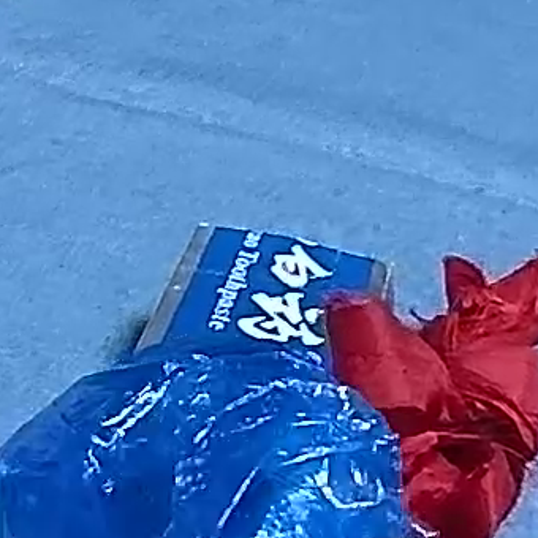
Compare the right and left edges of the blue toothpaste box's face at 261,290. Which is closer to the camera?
The left edge.
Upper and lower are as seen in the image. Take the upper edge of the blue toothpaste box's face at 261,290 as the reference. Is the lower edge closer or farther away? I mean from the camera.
Closer.
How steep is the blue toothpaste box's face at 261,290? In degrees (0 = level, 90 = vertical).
2 degrees.
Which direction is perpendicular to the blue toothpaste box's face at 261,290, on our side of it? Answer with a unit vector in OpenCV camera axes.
x=0.18, y=-0.77, z=-0.62
